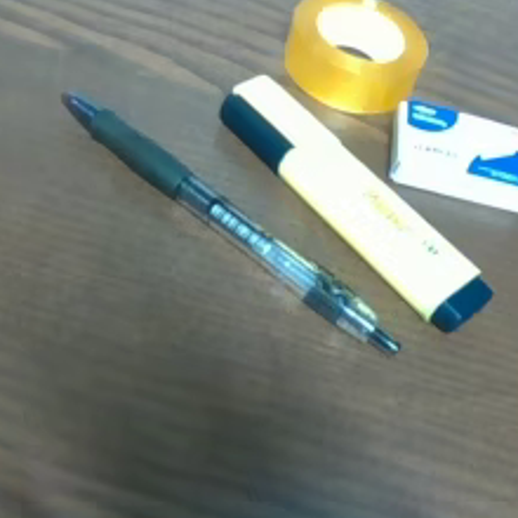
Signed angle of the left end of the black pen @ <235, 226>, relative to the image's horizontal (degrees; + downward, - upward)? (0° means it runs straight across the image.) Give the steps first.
Ends: left <64, 96>; right <398, 350>
Result: -37
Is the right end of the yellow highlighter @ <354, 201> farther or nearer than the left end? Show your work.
Ends: right <473, 314>; left <234, 88>
Axis, left to right (right, down, forward): x=0.66, y=0.68, z=-0.32
Result: nearer
